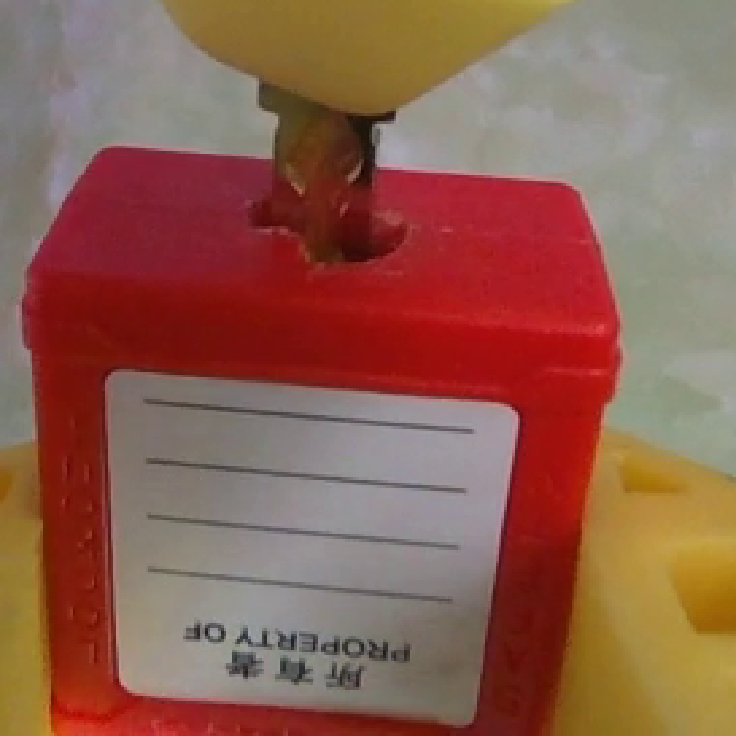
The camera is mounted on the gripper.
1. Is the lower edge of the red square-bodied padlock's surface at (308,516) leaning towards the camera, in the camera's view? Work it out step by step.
Normal (right, down, forward): (-0.02, 0.53, -0.85)
Result: No
